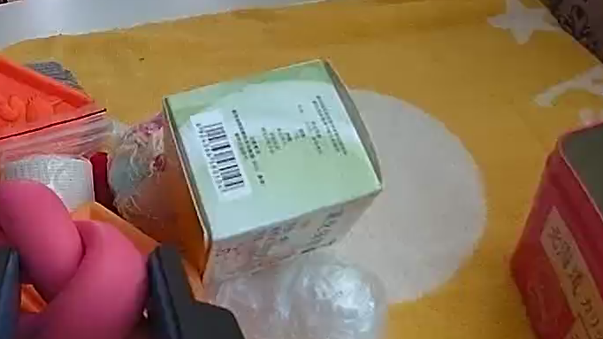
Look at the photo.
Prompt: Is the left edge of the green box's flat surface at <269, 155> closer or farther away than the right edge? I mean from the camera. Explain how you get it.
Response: Normal (right, down, forward): [0.23, -0.44, -0.87]
Result: Closer.

